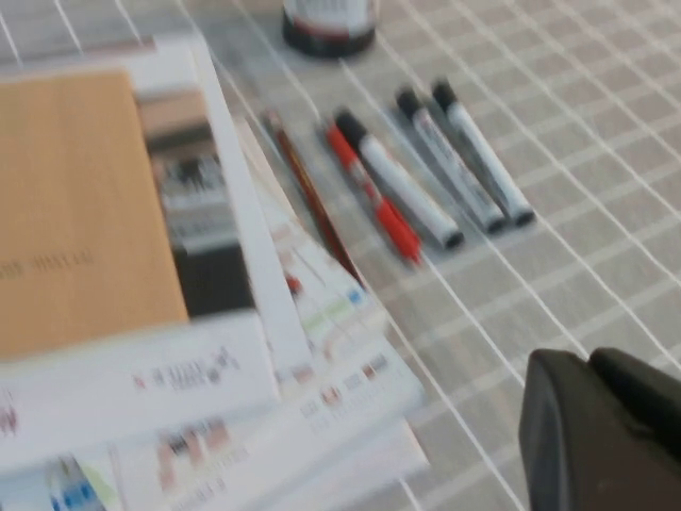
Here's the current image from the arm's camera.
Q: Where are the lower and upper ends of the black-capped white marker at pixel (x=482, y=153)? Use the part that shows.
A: (x=526, y=224) and (x=437, y=81)
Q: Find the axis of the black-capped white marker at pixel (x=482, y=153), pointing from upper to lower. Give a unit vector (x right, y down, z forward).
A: (0.33, 0.79, -0.52)
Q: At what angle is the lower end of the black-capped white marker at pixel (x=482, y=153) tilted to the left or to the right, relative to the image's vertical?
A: To the right by 32 degrees.
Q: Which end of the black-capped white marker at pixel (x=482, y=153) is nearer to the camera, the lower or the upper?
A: The lower end.
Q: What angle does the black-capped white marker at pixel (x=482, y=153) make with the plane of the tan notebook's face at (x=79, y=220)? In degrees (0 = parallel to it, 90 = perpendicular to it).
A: 0 degrees.
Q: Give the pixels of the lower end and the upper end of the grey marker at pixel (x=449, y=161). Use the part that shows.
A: (x=498, y=230) and (x=400, y=91)
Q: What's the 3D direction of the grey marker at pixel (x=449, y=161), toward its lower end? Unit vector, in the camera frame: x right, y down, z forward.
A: (0.39, 0.76, -0.52)
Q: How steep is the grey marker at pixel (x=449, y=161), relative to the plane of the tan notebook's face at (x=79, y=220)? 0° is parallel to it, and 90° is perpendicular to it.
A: 2 degrees.
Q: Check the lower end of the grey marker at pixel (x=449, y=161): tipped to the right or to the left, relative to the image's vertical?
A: To the right.
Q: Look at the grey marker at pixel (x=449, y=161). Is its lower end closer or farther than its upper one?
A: Closer.
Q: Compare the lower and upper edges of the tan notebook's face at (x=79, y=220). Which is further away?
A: The upper edge.
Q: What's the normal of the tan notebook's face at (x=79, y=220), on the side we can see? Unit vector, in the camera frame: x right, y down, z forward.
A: (0.15, -0.58, -0.80)
